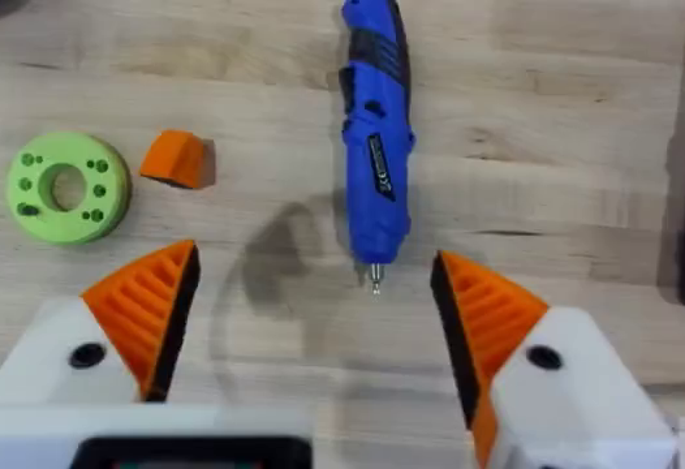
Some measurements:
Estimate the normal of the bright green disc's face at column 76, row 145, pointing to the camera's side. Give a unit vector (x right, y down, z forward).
[0.08, 0.01, -1.00]
